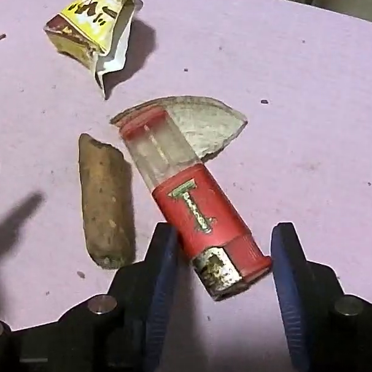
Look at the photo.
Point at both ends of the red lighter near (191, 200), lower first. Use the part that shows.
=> (249, 285) and (136, 114)
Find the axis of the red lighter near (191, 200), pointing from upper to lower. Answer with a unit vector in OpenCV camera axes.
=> [0.47, 0.71, -0.53]
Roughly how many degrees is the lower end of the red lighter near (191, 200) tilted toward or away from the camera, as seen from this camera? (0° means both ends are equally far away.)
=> Toward by 32°
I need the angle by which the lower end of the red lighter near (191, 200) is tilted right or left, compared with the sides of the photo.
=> Right by 33°
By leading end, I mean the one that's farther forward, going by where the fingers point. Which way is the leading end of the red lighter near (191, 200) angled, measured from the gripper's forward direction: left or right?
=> Left
